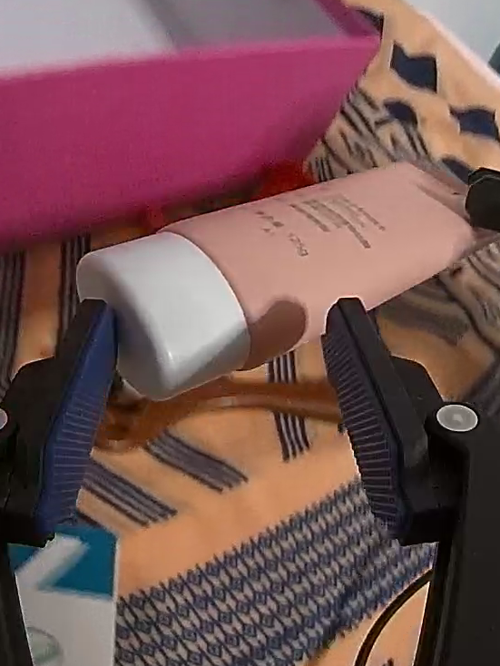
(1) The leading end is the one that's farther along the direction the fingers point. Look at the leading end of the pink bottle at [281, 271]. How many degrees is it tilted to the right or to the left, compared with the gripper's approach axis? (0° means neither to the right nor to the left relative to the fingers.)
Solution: 51° right.
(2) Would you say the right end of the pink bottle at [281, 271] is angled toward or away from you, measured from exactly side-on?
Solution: Away.
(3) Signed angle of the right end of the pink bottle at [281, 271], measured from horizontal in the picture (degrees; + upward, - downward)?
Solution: 22
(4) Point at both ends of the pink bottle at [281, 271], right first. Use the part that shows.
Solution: [463, 191] and [96, 342]
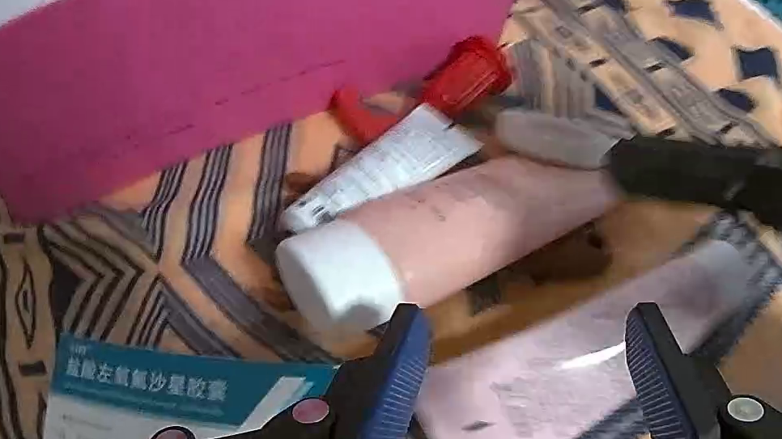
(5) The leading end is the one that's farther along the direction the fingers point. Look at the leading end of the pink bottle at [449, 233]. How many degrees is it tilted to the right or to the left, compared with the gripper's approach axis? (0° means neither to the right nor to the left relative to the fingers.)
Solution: 43° right.
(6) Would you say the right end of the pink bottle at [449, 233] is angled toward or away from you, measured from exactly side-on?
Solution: Away.
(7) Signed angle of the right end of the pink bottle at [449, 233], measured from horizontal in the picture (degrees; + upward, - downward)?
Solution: 22
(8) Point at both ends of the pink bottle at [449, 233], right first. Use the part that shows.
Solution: [610, 169] and [288, 296]
